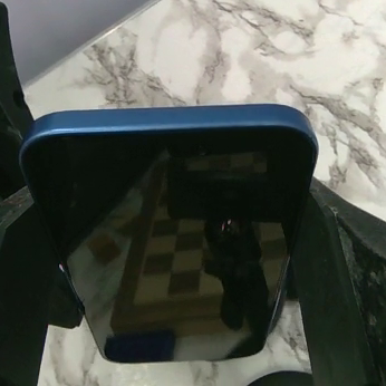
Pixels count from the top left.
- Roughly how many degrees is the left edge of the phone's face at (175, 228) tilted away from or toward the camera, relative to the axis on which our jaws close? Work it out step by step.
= Normal (right, down, forward): x=0.05, y=0.74, z=-0.67
Line between the fingertips: x=1.00, y=-0.01, z=-0.01
Result: 3 degrees toward the camera
